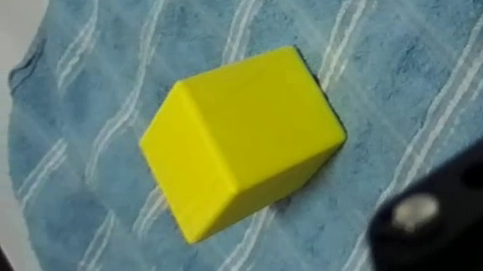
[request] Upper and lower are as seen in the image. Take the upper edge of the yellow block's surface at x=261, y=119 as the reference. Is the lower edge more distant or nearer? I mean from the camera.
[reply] Nearer
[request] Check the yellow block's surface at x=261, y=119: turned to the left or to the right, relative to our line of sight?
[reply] Right
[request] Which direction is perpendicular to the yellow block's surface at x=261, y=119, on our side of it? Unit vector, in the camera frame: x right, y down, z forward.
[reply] x=0.30, y=-0.42, z=-0.86
